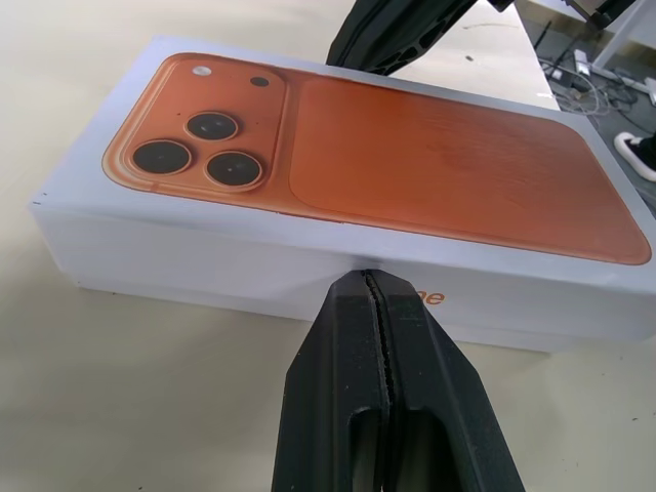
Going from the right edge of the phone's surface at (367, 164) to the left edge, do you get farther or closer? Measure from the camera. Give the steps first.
Normal (right, down, forward): (0.16, -0.66, -0.73)
Result: closer

